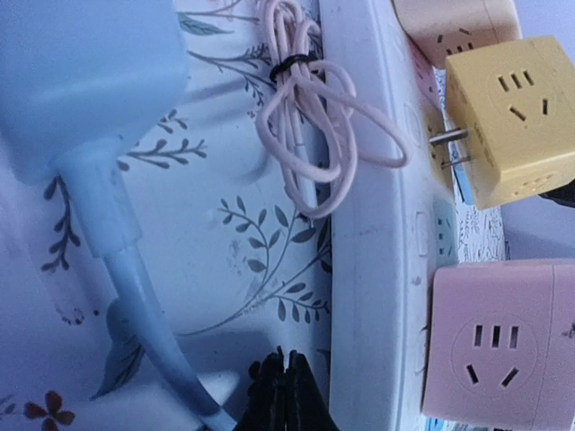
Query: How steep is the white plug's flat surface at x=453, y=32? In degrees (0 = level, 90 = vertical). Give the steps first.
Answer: Normal (right, down, forward): (-0.15, 0.98, -0.16)
Up: (0.68, -0.08, -0.73)
Result: 87°
